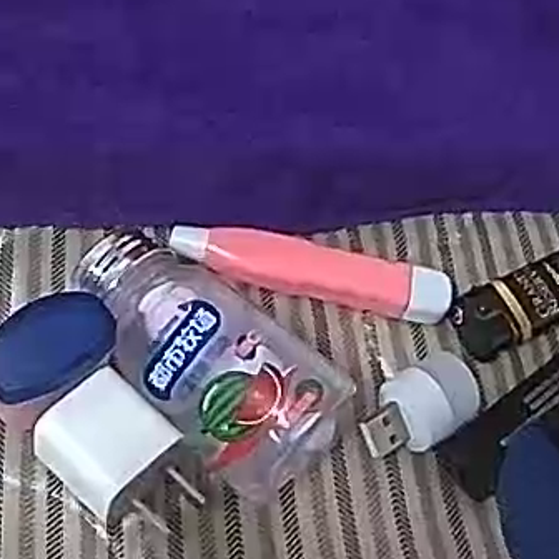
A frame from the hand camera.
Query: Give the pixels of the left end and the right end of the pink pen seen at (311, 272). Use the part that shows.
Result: (169, 239) and (452, 303)
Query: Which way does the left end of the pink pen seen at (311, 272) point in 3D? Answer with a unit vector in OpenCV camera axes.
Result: x=-0.97, y=-0.23, z=-0.07
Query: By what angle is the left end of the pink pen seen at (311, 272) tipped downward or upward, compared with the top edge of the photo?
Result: 13° up.
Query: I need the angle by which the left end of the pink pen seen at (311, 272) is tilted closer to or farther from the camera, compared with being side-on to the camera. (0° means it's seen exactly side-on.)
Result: 6° closer.
